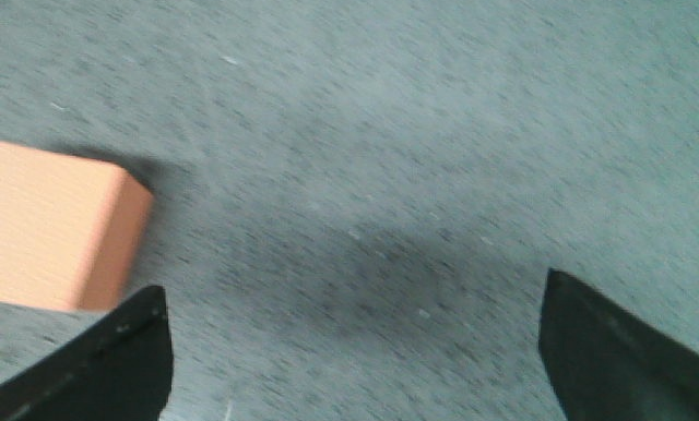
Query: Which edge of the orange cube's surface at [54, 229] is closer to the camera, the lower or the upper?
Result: lower
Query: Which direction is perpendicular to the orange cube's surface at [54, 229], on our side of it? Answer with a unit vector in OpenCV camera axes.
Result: (0.17, -0.18, -0.97)
